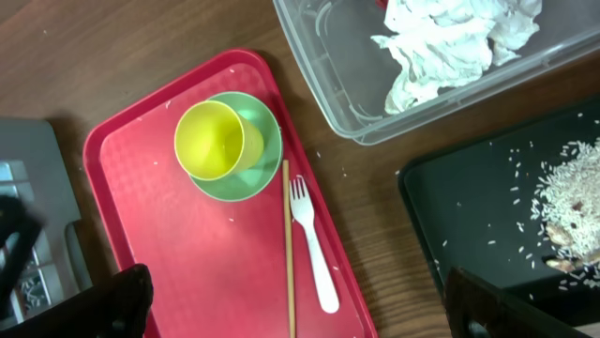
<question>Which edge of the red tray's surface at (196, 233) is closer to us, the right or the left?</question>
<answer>The right edge</answer>
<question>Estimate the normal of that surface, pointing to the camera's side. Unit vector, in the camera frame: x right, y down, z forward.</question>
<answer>(-0.24, 0.02, -0.97)</answer>
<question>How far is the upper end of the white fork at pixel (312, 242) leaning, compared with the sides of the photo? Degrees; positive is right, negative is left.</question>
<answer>-16</answer>
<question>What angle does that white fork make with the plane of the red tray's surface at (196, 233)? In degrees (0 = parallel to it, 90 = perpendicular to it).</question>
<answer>2 deg</answer>
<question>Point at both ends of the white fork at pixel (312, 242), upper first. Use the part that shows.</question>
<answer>(294, 178) and (333, 313)</answer>
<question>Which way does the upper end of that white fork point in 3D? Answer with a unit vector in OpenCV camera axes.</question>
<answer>(-0.28, -0.96, 0.02)</answer>
